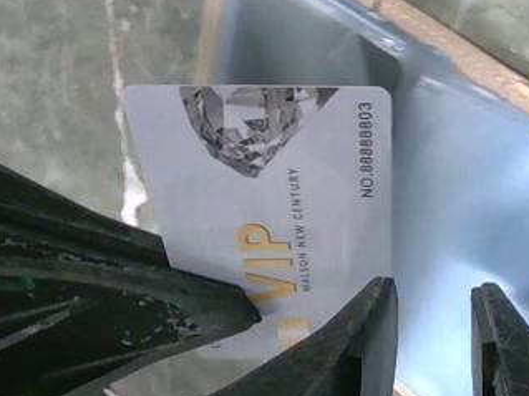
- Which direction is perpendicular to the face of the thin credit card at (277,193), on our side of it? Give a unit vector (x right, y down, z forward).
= x=-0.14, y=0.58, z=-0.80
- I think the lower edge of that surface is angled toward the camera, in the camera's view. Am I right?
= no
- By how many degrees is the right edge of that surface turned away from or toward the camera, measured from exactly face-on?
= toward by 9 degrees
